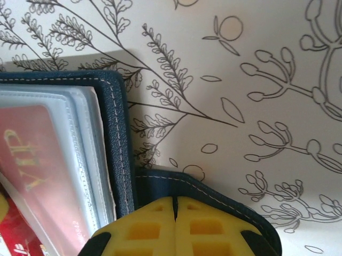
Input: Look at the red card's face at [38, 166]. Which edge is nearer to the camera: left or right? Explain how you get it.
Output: Normal (right, down, forward): [-0.28, 0.34, -0.90]
Result: the right edge
